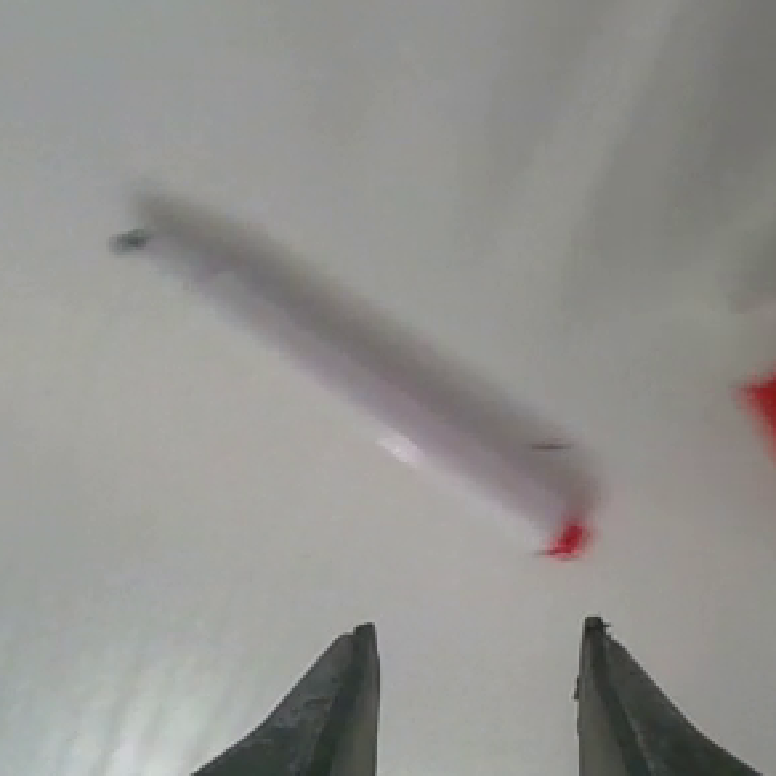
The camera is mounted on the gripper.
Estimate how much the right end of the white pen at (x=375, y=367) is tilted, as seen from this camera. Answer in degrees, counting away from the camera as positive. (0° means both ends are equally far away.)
0
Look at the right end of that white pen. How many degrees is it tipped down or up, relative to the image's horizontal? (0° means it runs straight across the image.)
down by 35°
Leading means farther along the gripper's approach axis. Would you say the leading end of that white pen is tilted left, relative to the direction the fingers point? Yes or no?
yes
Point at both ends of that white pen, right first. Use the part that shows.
(x=599, y=524) and (x=135, y=199)
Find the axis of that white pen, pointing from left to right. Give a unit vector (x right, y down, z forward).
(0.82, 0.57, 0.02)
